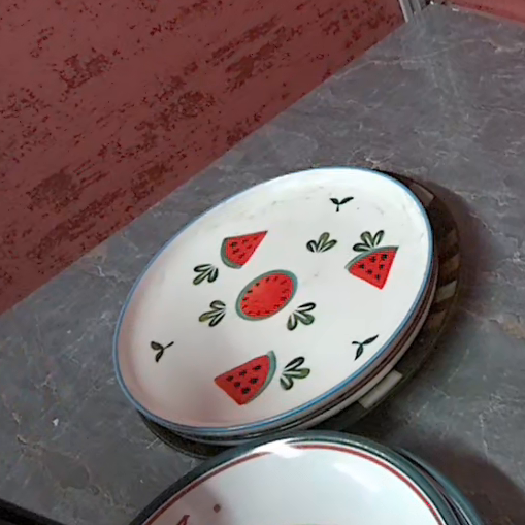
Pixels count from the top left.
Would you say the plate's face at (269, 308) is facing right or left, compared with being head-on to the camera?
Left.

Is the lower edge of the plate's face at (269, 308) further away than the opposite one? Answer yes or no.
No.

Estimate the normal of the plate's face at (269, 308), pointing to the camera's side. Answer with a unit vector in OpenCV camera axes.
(-0.38, -0.71, -0.59)

